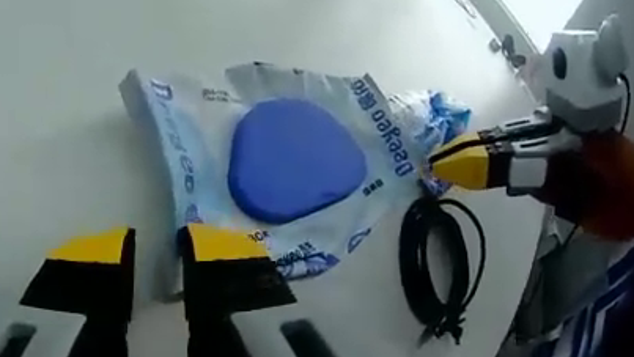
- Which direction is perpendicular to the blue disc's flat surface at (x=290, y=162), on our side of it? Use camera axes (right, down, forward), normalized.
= [0.64, -0.36, -0.68]
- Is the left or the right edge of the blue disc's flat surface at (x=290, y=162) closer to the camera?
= Left
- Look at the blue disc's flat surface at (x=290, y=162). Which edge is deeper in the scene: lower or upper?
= Upper
